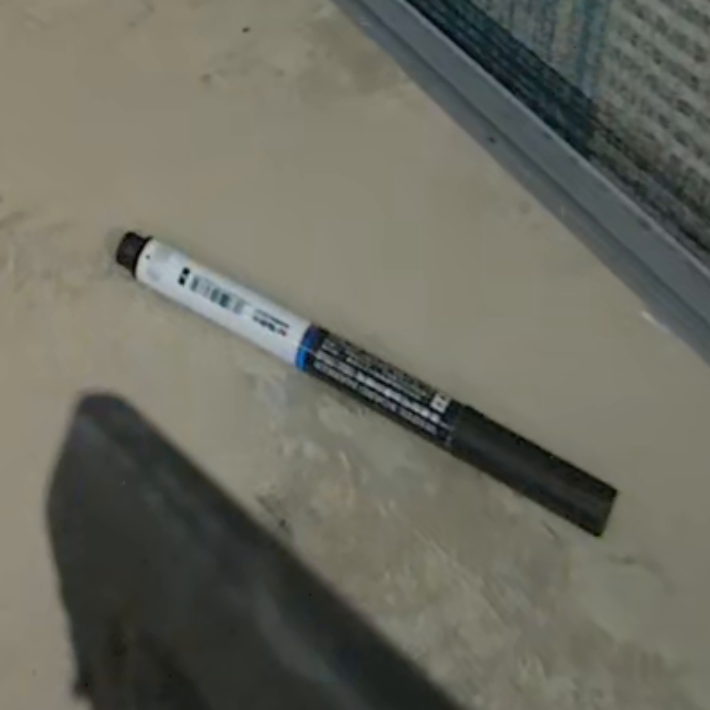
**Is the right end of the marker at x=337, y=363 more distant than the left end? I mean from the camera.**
nope

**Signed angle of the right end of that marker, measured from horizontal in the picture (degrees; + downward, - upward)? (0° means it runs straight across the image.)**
29

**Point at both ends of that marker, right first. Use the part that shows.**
x=611, y=512 and x=118, y=243

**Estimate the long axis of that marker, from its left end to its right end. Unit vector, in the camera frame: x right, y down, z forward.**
x=0.89, y=0.42, z=-0.16

